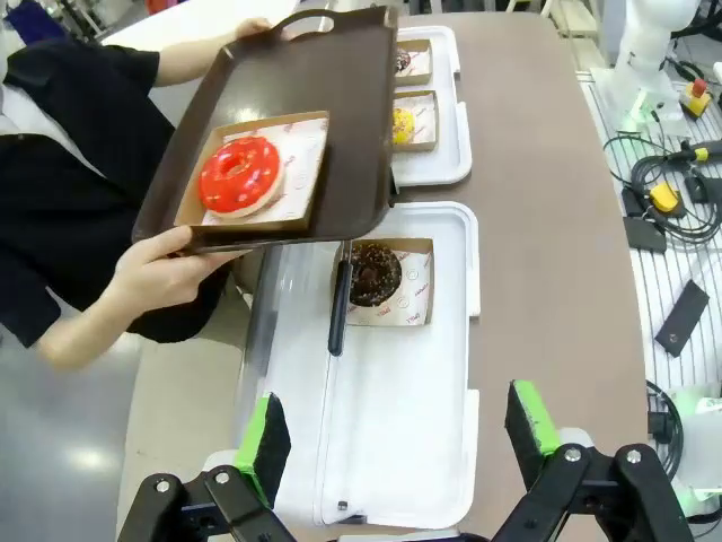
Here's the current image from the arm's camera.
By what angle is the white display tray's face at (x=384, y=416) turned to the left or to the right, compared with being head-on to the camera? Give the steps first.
Normal (right, down, forward): x=-0.21, y=-0.43, z=-0.88
Result: 9° to the left
